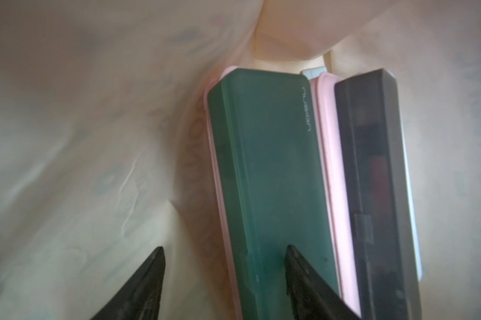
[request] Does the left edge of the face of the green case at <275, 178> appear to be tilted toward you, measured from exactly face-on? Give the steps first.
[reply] Normal (right, down, forward): [0.52, -0.06, -0.85]
Result: Yes.
